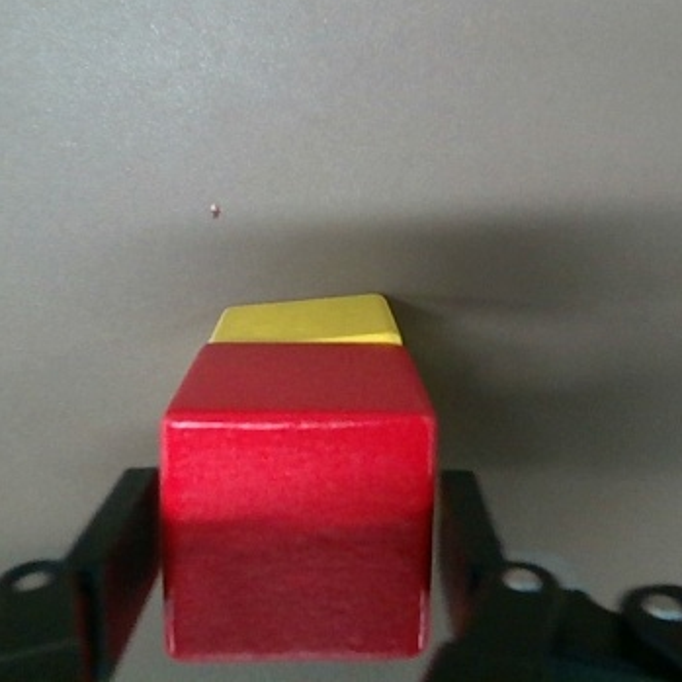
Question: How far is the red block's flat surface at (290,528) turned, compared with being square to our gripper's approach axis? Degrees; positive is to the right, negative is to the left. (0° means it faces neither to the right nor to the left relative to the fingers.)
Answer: 2

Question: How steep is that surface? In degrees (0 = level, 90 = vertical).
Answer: 1°.

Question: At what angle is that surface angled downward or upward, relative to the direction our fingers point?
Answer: 0°.

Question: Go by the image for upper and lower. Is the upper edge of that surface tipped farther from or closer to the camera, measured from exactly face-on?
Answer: Closer.

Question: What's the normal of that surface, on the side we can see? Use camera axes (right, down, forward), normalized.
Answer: x=0.02, y=0.25, z=-0.97

